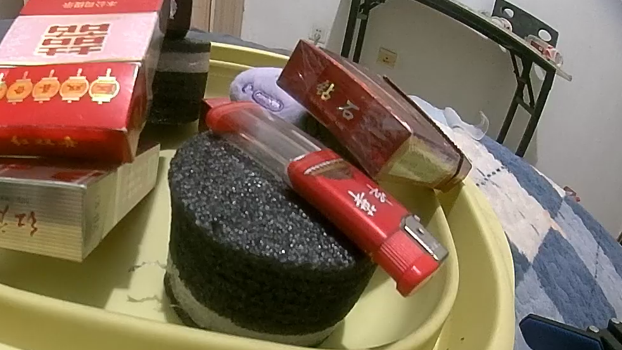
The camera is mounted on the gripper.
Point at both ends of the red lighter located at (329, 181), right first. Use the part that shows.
(431, 276) and (213, 102)

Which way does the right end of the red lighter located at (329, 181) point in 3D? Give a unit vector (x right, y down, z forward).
x=0.76, y=0.57, z=-0.33

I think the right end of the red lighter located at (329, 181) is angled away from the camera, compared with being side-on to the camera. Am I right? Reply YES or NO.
NO

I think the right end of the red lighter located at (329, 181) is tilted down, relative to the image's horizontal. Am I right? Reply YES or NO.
YES

